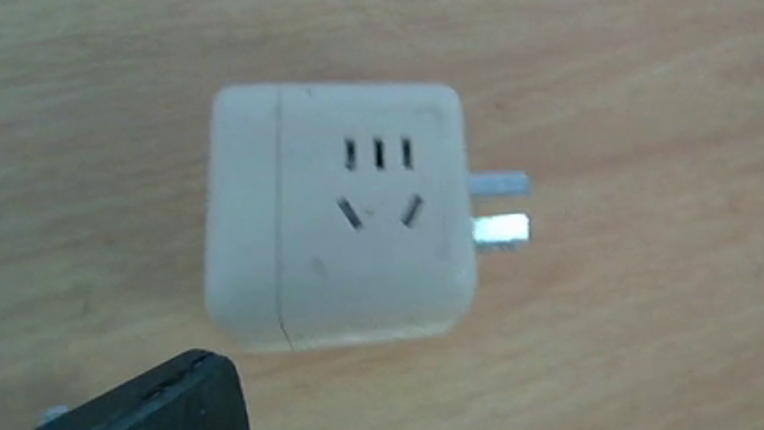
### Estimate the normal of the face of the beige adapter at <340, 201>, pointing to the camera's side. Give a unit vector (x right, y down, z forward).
[0.04, -0.28, -0.96]

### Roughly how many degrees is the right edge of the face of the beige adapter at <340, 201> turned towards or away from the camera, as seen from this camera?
0 degrees

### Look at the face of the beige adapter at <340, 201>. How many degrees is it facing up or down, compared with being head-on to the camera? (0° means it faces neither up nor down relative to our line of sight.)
17 degrees up

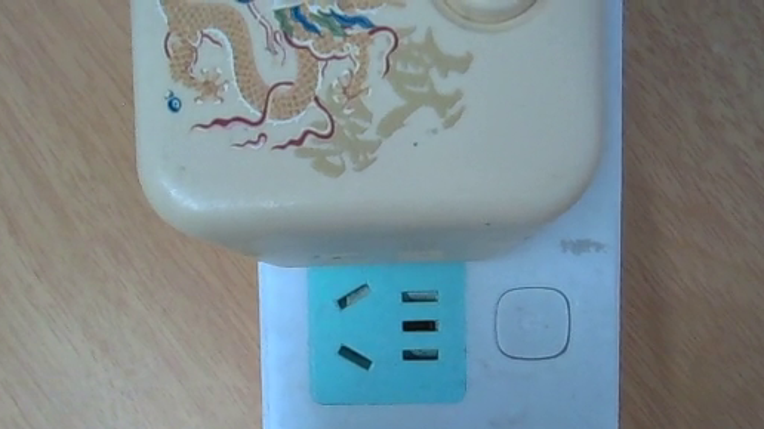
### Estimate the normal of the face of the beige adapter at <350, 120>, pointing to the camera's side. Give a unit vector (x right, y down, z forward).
[-0.04, -0.12, -0.99]

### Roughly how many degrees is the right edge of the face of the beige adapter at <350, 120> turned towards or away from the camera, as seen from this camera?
5 degrees towards the camera

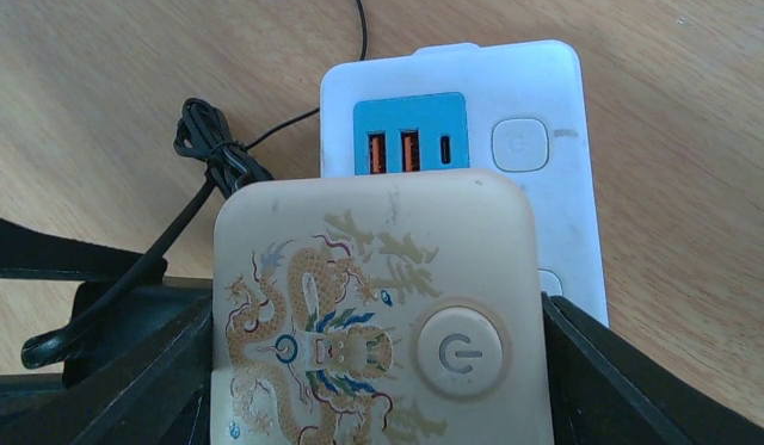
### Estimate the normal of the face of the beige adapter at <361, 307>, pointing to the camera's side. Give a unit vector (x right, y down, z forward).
[-0.18, -0.01, -0.98]

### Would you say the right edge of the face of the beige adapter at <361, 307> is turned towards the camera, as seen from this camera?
yes

